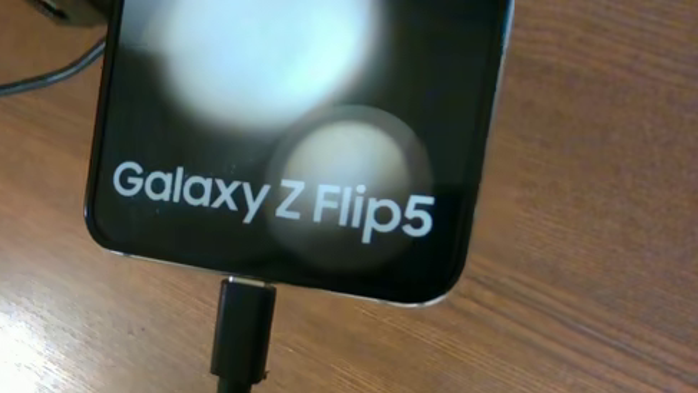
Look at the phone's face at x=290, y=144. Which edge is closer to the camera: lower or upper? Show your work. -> Normal (right, down, forward): x=-0.03, y=-0.13, z=-0.99
Result: lower
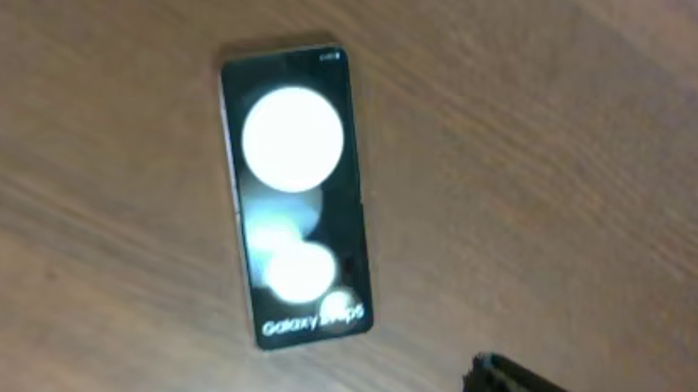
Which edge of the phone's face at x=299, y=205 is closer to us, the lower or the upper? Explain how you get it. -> Normal (right, down, forward): x=0.36, y=0.12, z=-0.92
Result: upper
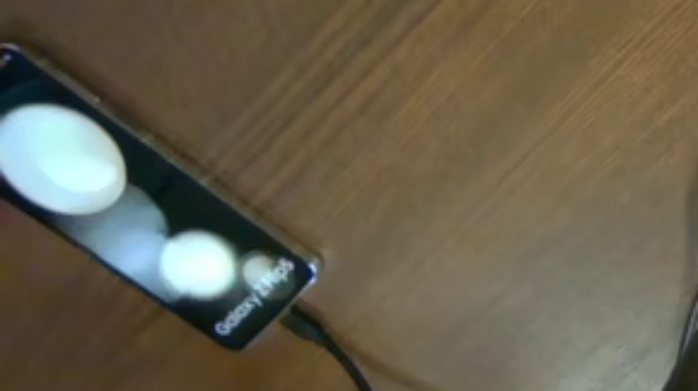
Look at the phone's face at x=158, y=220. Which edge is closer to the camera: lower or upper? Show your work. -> Normal (right, down, forward): x=-0.40, y=0.48, z=-0.78
Result: upper
